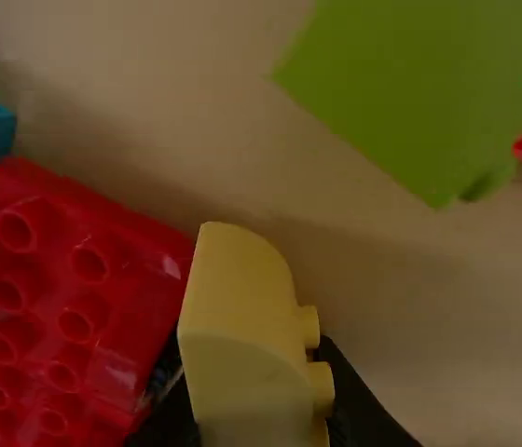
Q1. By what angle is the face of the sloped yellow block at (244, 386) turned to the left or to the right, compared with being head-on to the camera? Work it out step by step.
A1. Normal (right, down, forward): (0.00, 0.37, -0.93)
Result: 3 degrees left

